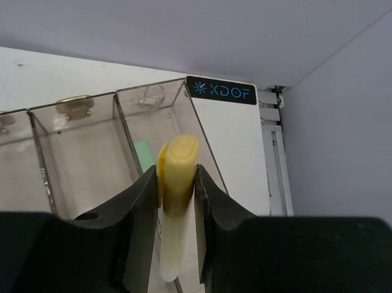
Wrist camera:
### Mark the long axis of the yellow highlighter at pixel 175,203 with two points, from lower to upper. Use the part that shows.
171,281 and 179,134

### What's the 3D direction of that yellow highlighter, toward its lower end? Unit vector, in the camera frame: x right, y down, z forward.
(-0.08, 0.81, 0.58)

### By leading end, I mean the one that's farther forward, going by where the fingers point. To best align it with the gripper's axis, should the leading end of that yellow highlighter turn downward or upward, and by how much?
turn it 74 degrees down

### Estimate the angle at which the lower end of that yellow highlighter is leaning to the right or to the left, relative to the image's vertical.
3 degrees left

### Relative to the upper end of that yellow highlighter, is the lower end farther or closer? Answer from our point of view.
farther

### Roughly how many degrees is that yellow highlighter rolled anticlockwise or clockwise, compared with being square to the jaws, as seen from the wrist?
4 degrees clockwise

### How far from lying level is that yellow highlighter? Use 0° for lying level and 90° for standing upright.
53 degrees

